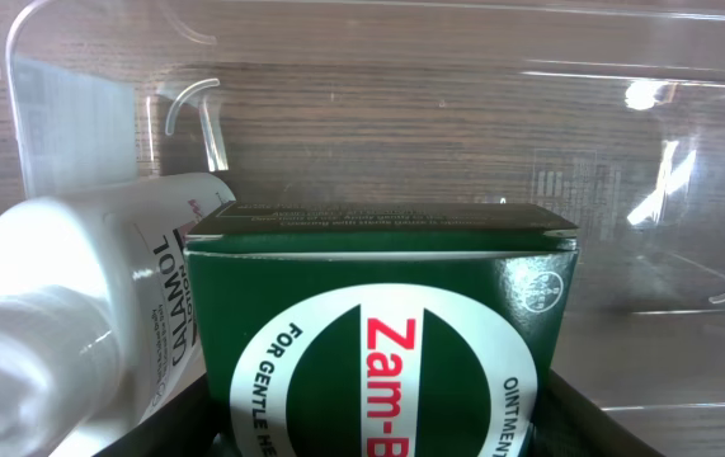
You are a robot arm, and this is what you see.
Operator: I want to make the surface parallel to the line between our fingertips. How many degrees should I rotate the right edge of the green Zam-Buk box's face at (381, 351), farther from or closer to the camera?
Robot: turn it 2° closer to the camera
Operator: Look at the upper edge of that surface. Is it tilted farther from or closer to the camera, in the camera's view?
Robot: closer
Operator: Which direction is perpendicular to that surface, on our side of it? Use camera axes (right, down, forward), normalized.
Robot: x=-0.02, y=0.32, z=-0.95
